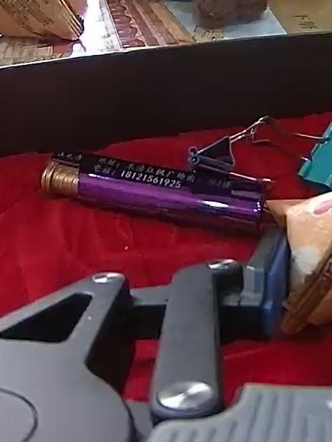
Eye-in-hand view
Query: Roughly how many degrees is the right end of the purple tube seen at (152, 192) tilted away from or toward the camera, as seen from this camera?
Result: toward by 17°
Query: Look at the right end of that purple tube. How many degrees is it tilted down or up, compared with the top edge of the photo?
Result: down by 11°
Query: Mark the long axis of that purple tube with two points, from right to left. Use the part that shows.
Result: (264, 212) and (43, 168)
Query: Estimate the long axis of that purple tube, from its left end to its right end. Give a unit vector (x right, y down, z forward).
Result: (0.95, 0.18, -0.26)
